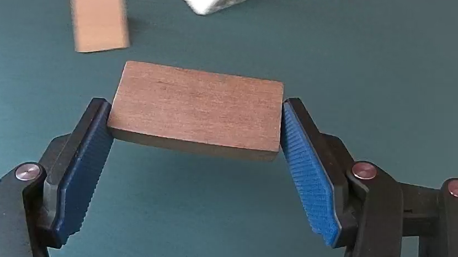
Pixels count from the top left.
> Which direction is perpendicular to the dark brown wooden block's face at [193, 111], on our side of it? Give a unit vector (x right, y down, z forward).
x=0.08, y=-0.33, z=-0.94
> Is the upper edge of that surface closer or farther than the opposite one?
farther
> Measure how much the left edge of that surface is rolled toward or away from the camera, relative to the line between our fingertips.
0 degrees
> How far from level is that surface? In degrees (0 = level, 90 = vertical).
9 degrees
